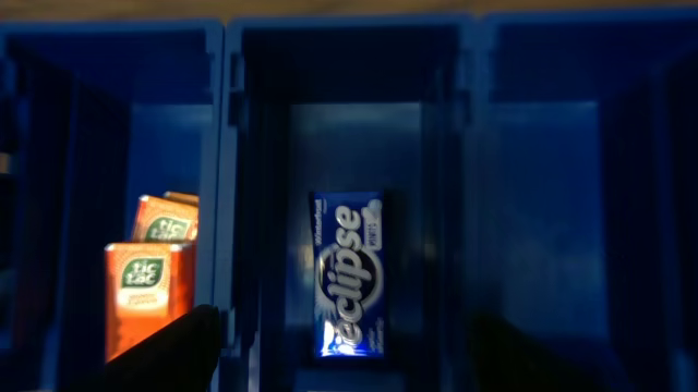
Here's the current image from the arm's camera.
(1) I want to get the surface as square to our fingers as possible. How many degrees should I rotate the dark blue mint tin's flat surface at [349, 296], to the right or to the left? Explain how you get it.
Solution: Normal (right, down, forward): x=-0.06, y=-0.12, z=-0.99
Fingers: x=0.01, y=-0.47, z=0.88
Result: turn it 4 degrees to the right
